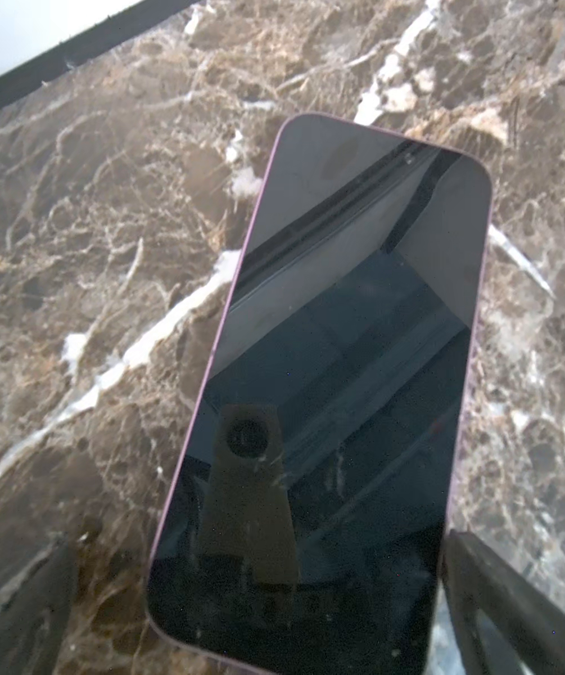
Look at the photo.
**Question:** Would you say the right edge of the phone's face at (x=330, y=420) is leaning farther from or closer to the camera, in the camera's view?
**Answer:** Farther.

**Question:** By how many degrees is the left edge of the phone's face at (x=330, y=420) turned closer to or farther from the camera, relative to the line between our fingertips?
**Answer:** Closer by 1°.

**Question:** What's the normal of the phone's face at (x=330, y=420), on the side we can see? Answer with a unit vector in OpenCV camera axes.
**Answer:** [0.08, -0.21, -0.97]

